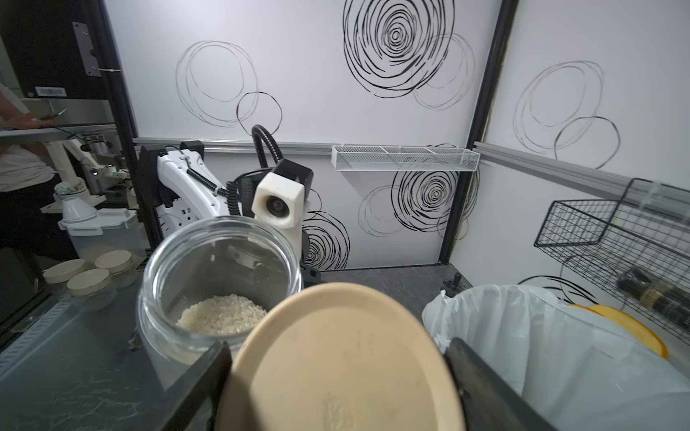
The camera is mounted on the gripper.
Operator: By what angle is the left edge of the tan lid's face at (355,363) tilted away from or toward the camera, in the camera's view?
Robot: 1° away
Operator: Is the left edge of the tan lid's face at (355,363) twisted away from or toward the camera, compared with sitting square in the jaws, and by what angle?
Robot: 4° away
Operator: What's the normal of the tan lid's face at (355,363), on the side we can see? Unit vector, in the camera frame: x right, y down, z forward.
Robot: (-0.05, -0.60, -0.80)
